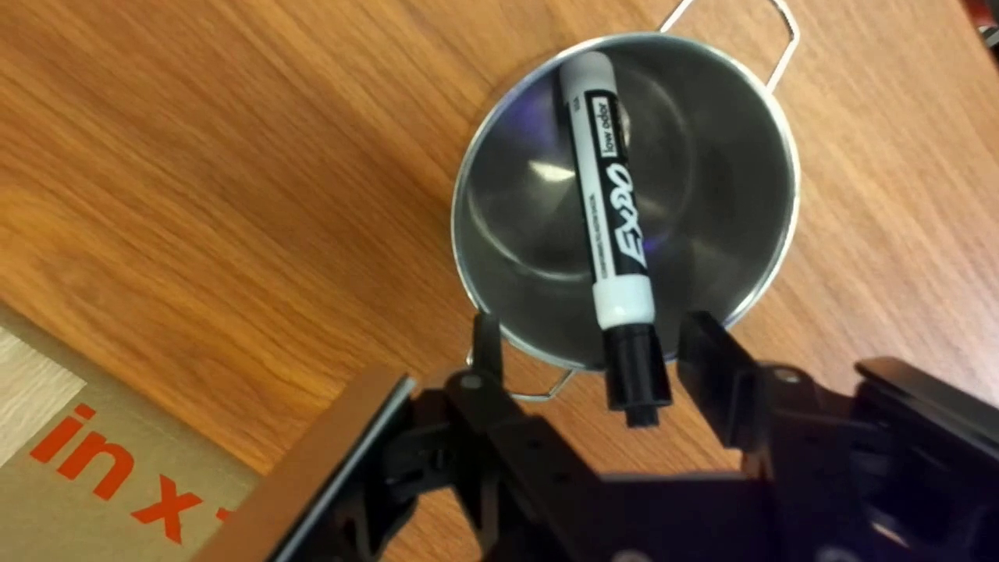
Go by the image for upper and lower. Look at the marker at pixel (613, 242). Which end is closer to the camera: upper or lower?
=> the lower end
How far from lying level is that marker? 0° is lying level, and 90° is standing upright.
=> 41 degrees
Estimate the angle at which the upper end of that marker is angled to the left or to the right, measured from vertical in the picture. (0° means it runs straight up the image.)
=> 9 degrees to the left
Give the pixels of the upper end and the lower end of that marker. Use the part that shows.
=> (584, 53) and (641, 426)
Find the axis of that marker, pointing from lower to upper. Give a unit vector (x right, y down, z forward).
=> (-0.09, -0.95, 0.29)
